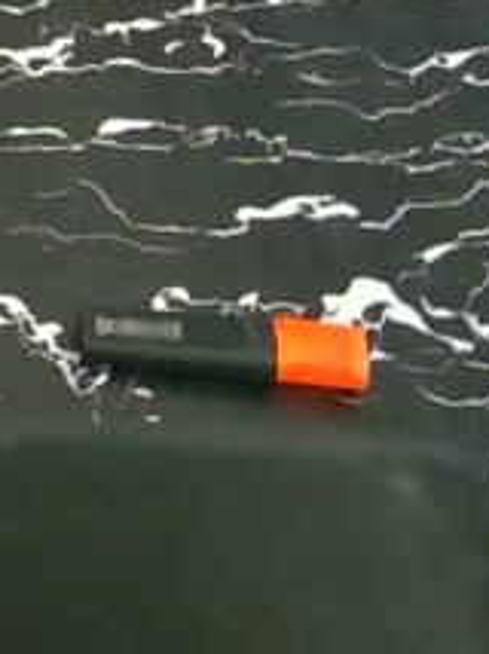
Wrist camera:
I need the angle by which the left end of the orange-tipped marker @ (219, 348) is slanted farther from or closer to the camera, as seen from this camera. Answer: 4° closer
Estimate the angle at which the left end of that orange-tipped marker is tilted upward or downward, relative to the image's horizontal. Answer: 5° up
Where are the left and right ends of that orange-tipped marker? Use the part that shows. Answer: (80, 335) and (368, 362)
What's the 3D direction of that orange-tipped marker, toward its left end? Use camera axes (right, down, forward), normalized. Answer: x=-1.00, y=-0.06, z=-0.08
